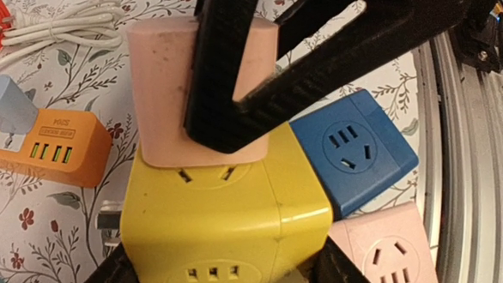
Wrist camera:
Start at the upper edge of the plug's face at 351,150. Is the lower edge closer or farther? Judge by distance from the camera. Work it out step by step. Normal (right, down, forward): [0.02, -0.44, -0.90]
Result: closer
